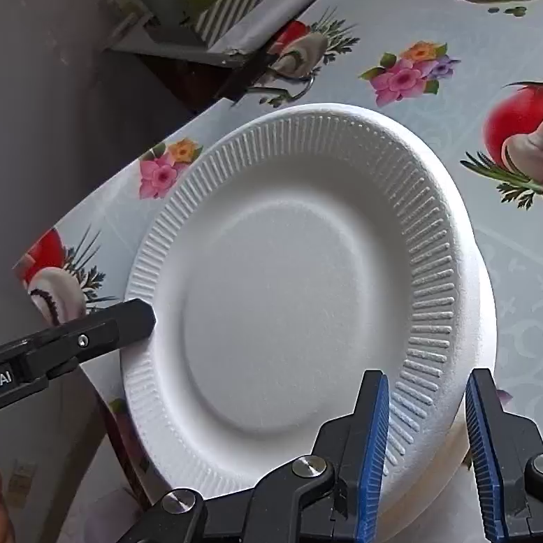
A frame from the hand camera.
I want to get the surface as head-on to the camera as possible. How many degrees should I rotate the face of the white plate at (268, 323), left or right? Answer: Turn it 39 degrees right
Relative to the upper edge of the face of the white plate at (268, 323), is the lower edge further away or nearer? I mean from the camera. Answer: Nearer
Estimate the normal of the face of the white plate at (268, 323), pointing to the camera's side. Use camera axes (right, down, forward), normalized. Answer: x=-0.60, y=-0.31, z=-0.73
